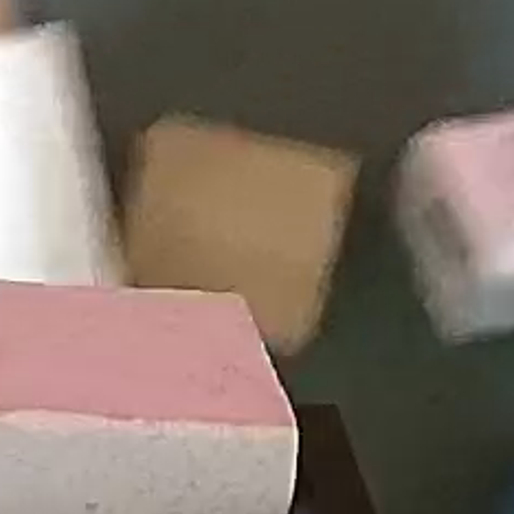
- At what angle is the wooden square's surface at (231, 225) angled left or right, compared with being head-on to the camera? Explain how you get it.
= Normal (right, down, forward): x=0.00, y=0.12, z=-0.99
Result: left by 1°
